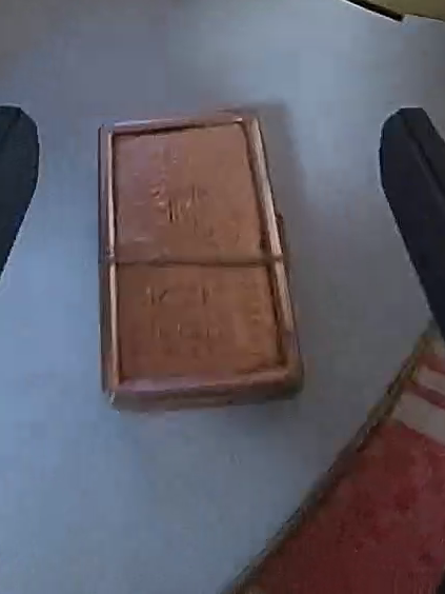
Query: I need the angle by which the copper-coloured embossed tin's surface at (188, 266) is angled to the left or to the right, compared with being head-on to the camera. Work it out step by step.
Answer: Normal (right, down, forward): [-0.07, -0.30, -0.95]
Result: left by 7°
